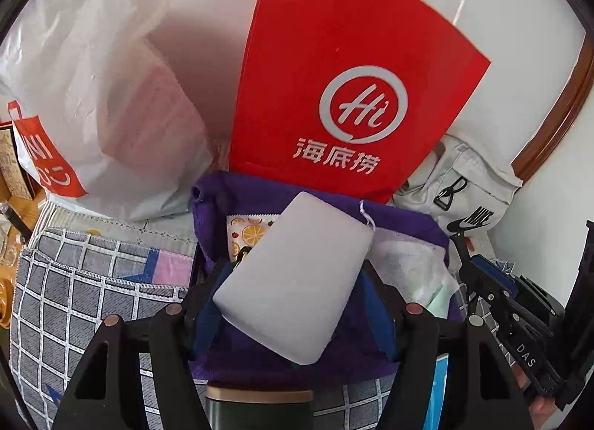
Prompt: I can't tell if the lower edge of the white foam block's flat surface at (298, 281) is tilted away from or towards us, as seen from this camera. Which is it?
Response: towards us

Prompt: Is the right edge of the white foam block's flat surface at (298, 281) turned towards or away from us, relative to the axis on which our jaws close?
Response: away from us

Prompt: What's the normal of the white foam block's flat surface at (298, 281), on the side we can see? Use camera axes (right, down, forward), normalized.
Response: [0.20, -0.60, -0.78]

